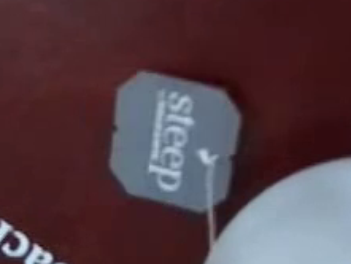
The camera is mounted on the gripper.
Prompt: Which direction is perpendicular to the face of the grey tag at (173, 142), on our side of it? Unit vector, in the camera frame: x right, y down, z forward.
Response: [-0.08, 0.28, -0.96]

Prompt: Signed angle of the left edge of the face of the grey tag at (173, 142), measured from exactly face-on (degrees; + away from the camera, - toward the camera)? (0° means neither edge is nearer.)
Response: 5

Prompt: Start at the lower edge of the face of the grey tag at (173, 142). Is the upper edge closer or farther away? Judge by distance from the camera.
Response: Closer.

